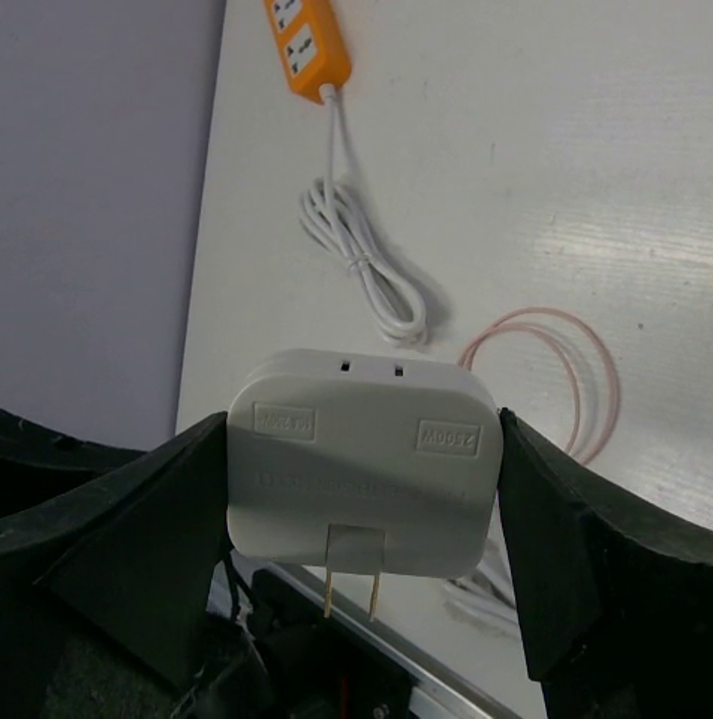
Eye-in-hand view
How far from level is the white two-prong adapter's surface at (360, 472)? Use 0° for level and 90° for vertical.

43 degrees

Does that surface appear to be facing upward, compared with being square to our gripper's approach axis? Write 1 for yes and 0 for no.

1

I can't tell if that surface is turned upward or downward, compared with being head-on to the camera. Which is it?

downward

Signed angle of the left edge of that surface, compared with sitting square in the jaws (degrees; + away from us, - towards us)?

1

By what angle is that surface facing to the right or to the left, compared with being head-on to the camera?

4 degrees to the left

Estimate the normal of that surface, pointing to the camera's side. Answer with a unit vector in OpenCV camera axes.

(-0.07, 0.34, -0.94)

